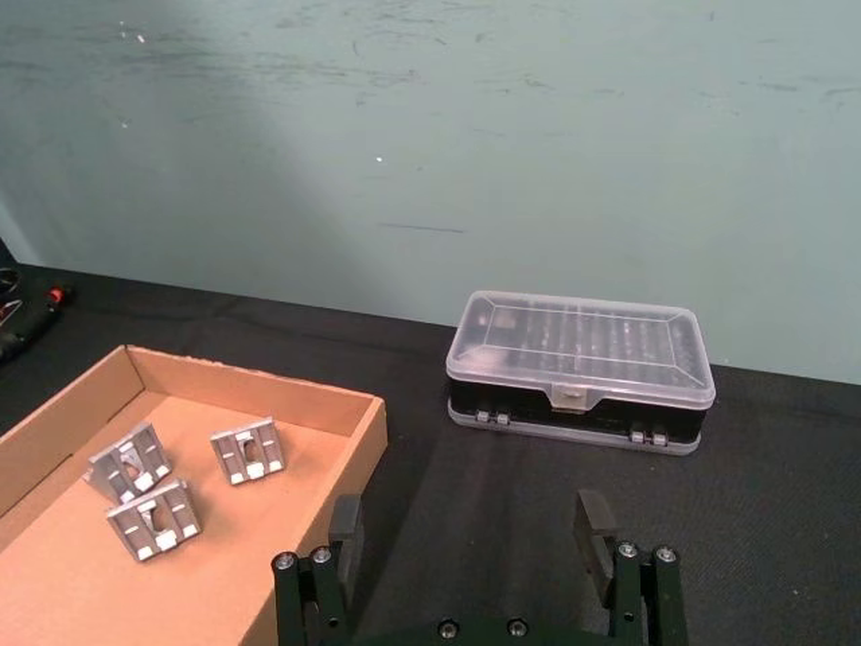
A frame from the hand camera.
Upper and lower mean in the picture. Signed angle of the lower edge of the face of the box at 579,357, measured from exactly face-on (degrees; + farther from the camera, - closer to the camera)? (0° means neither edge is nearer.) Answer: -50
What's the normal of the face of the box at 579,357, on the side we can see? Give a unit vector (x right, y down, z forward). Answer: x=-0.07, y=-0.80, z=-0.59
